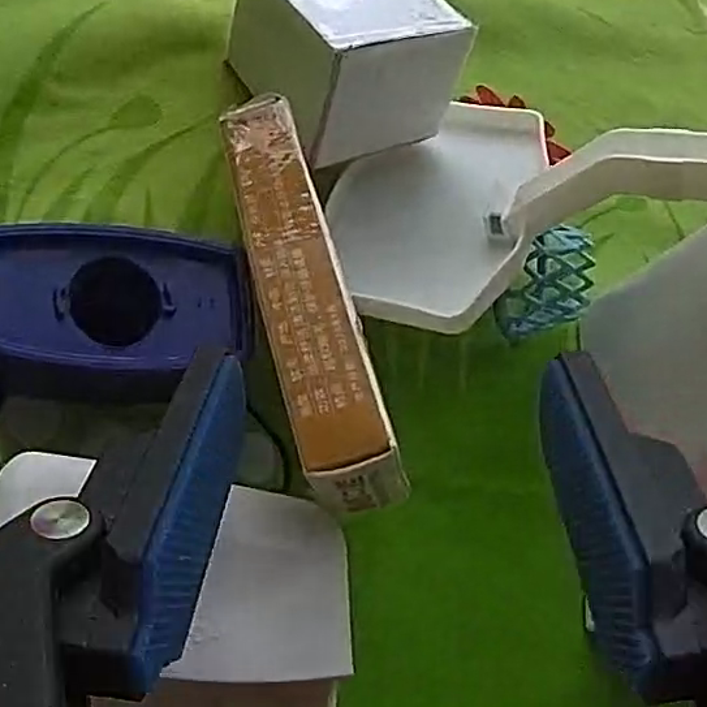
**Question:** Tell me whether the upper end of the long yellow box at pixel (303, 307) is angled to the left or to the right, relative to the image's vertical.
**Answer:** left

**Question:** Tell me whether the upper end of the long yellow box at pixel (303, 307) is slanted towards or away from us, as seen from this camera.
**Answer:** away

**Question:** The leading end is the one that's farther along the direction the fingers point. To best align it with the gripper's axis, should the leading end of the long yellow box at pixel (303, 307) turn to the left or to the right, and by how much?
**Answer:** turn it right by 20°

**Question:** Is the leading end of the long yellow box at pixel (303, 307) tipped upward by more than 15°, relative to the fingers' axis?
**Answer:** yep

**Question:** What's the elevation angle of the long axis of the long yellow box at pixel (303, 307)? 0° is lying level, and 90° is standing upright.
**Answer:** 11°

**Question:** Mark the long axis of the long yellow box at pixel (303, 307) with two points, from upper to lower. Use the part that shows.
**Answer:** (248, 102) and (364, 510)

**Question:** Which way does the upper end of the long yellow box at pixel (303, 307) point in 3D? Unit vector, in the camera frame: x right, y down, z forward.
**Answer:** [-0.27, -0.86, 0.43]

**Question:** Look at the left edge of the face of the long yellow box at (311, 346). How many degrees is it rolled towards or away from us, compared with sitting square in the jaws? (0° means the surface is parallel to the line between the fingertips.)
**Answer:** away by 9°

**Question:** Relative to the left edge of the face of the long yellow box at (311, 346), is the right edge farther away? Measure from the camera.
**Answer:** nope

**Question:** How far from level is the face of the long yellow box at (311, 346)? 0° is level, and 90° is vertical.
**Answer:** 34°

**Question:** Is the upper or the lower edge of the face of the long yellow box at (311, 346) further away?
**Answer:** upper

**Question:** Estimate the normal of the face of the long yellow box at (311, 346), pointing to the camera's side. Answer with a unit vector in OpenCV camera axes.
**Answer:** [-0.18, -0.39, -0.90]

